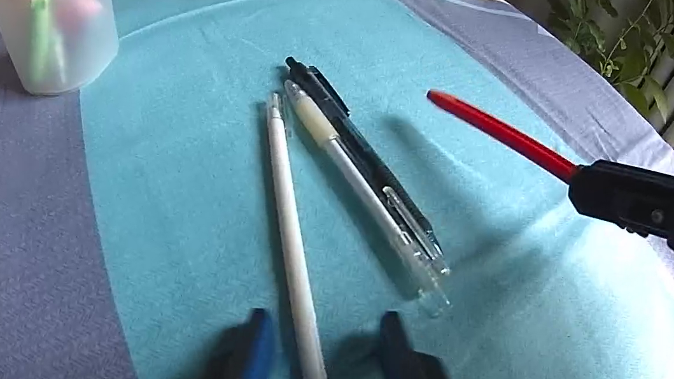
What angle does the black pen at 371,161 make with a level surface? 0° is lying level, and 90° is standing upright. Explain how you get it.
Ends: upper 291,54; lower 446,272
Axis, lower to upper (right, down, forward): (-0.44, -0.72, 0.53)
Up: (0.13, -0.63, -0.77)
Result: 1 deg

